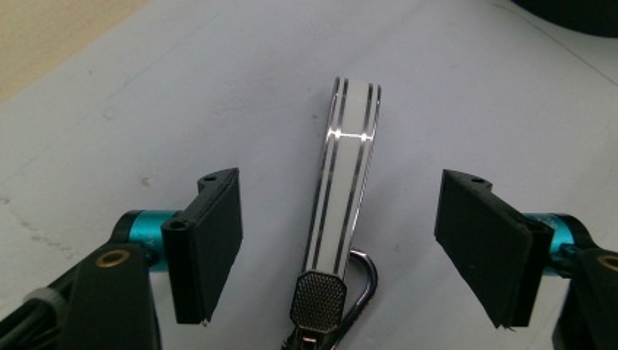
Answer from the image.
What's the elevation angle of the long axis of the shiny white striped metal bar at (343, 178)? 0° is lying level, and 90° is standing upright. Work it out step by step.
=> Ends: upper (364, 82); lower (321, 274)
Axis, lower to upper (right, down, forward): (0.23, -0.94, 0.23)
Up: (0.04, -0.25, -0.97)
Result: 1 degree
